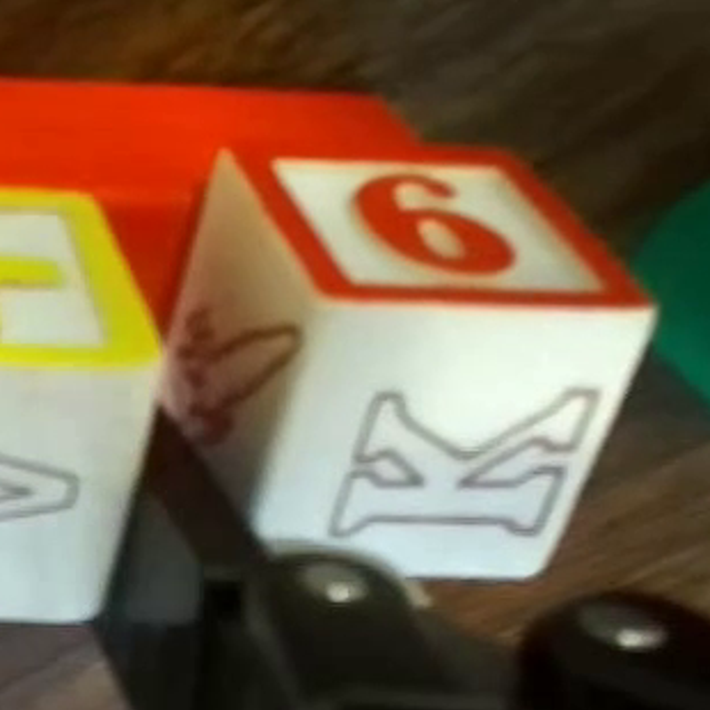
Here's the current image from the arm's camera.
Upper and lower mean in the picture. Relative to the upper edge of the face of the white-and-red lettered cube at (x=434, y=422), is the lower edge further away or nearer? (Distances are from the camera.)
Further away.
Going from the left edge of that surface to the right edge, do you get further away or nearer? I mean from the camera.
Further away.
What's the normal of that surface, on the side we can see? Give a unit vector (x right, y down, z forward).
(0.33, 0.55, -0.77)
